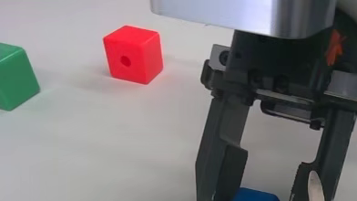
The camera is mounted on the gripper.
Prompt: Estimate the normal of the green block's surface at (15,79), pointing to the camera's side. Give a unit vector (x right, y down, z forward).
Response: (0.90, 0.16, -0.41)

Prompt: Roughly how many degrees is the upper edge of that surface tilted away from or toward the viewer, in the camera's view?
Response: 9 degrees toward.

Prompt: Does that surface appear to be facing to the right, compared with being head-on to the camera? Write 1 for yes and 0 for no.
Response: 1

